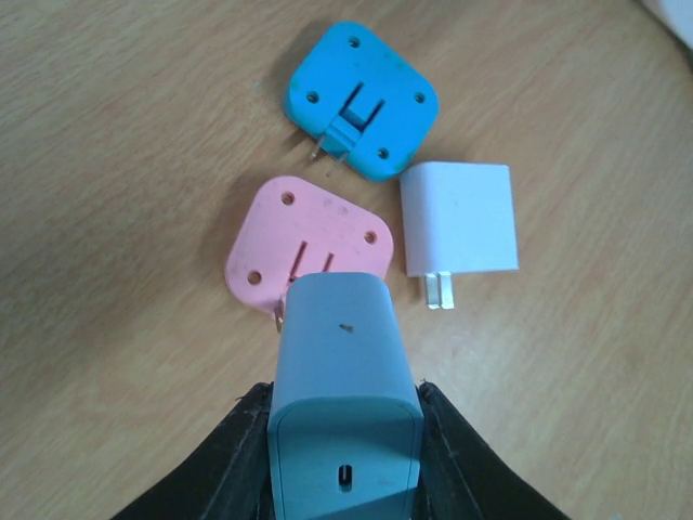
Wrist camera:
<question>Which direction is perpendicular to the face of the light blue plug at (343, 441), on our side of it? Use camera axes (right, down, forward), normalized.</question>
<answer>[0.11, 0.36, -0.92]</answer>
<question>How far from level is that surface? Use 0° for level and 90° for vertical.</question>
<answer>29 degrees.</answer>
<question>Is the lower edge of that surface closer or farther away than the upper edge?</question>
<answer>Farther away.</answer>
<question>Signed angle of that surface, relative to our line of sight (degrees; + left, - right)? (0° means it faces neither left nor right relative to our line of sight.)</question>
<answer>-8</answer>
